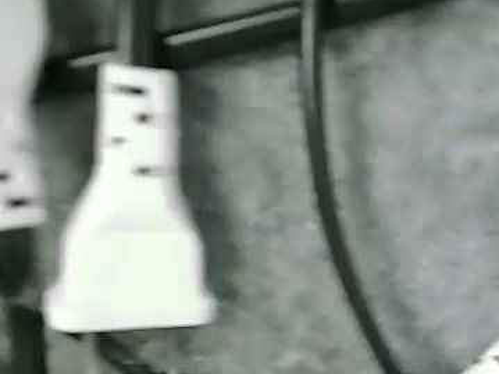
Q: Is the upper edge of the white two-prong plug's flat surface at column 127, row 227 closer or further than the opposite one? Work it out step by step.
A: Normal (right, down, forward): [-0.01, 0.19, -0.98]
Result: Closer
